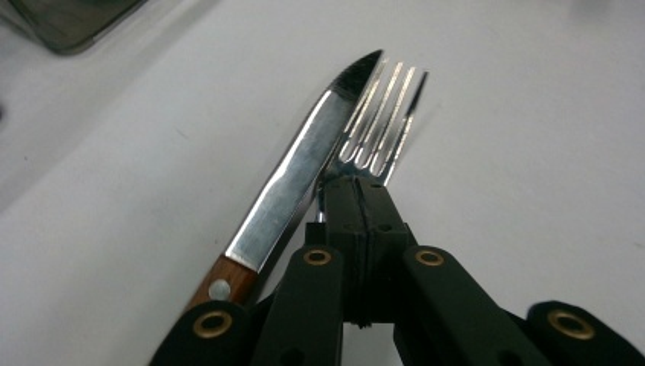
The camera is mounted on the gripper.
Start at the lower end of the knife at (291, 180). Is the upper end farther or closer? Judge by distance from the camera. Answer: Farther.
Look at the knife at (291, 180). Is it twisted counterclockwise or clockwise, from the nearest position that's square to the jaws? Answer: Clockwise.
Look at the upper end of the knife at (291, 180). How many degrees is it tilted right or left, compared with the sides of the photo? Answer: Right by 30 degrees.
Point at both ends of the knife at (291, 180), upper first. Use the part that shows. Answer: (370, 44) and (210, 321)
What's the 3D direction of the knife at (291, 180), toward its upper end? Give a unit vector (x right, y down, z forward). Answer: [0.44, -0.82, 0.37]
